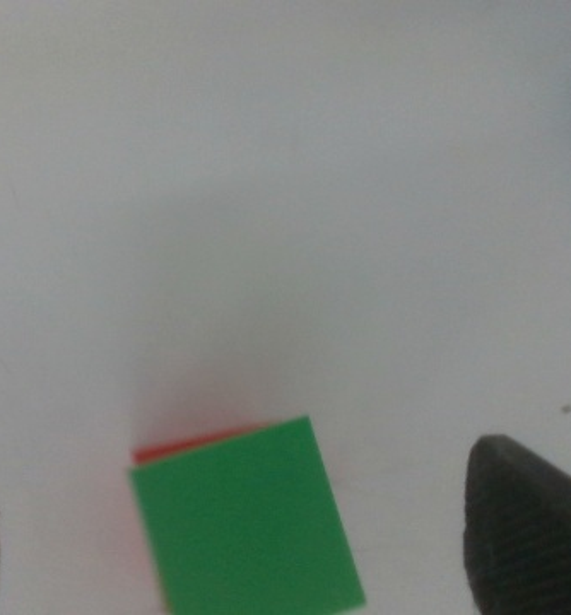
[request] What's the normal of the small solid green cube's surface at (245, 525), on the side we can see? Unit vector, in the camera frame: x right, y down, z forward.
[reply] x=0.09, y=-0.10, z=-0.99
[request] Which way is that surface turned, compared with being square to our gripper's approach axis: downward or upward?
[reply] up
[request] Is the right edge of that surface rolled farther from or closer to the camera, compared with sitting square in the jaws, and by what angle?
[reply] 1° farther
